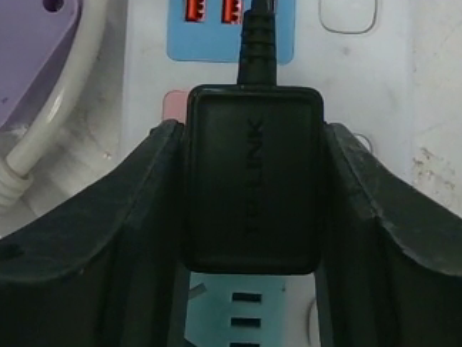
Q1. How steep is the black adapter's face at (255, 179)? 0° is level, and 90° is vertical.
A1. 11°

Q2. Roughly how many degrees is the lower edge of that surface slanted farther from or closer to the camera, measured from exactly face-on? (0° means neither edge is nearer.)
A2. 5° closer

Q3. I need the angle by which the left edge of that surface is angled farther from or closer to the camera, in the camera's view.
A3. 1° farther

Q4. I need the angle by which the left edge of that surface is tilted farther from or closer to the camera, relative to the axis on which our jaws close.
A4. 0°

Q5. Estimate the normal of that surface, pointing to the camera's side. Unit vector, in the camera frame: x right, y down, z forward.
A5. (-0.05, -0.10, -0.99)

